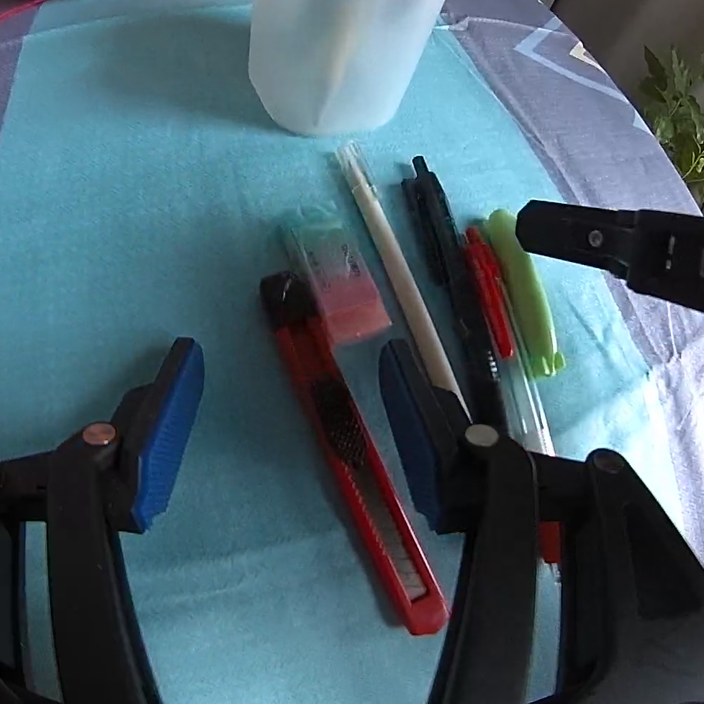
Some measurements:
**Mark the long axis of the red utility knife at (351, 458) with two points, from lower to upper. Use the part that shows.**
(432, 633) and (273, 274)

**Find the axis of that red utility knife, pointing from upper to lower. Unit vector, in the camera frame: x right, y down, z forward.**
x=0.41, y=0.90, z=-0.15

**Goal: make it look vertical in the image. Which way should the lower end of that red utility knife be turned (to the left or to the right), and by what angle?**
Turn it 24 degrees left

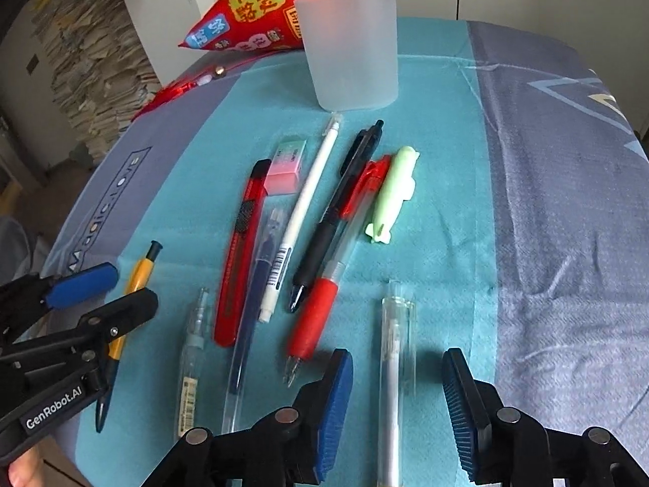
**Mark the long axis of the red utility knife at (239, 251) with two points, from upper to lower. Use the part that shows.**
(265, 158) and (224, 346)

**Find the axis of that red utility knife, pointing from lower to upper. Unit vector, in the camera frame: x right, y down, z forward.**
x=0.07, y=-0.85, z=0.52

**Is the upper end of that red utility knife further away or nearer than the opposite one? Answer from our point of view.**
Further away

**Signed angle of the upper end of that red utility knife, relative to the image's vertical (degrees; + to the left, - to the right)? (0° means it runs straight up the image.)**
-12

